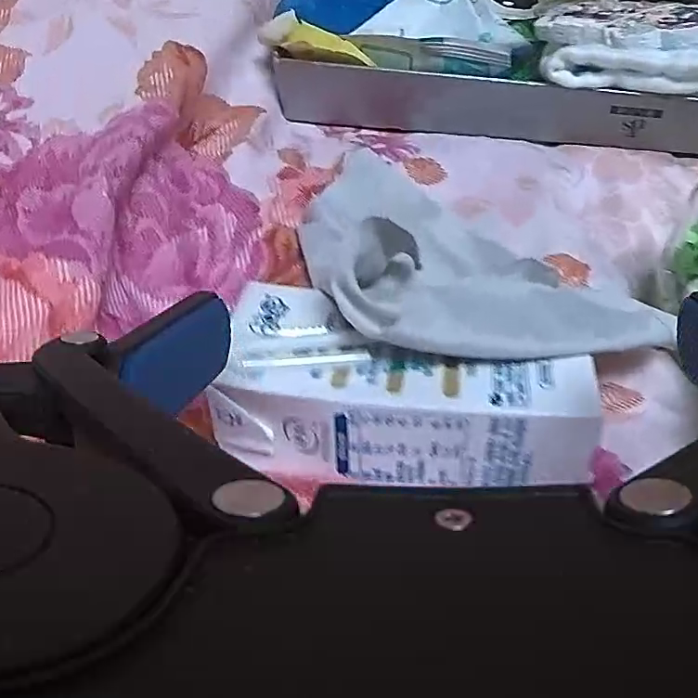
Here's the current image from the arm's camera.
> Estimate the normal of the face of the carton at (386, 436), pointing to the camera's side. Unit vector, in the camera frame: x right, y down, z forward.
x=-0.17, y=0.57, z=-0.80
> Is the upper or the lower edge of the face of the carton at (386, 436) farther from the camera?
the lower edge
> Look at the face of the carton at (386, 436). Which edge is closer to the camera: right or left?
the right edge
